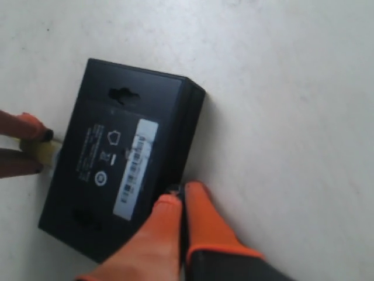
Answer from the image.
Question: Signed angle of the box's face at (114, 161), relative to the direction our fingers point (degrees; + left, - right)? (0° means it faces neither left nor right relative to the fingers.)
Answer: 27

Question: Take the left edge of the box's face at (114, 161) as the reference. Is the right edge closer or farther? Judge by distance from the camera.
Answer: Closer.

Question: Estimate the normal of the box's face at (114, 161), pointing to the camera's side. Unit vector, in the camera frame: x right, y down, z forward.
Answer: [-0.40, -0.06, -0.92]

